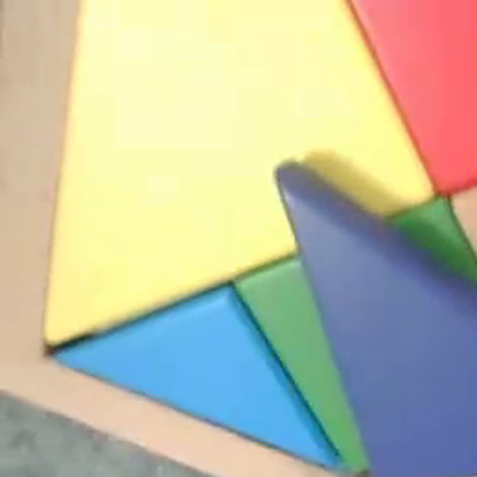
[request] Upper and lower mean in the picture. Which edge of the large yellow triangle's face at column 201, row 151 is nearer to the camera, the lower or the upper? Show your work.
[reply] Normal (right, down, forward): [-0.40, 0.27, -0.87]
Result: the upper edge
